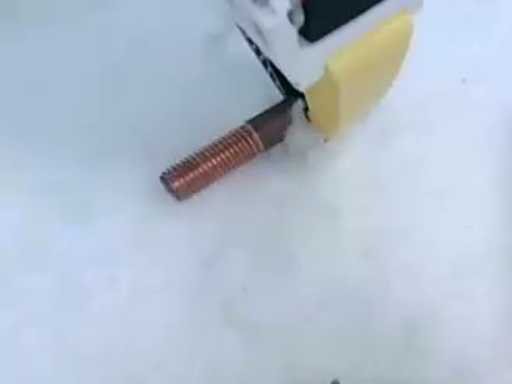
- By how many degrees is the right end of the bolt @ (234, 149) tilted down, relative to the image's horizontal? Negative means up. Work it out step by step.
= Ends: right (299, 109); left (167, 191)
Result: -32
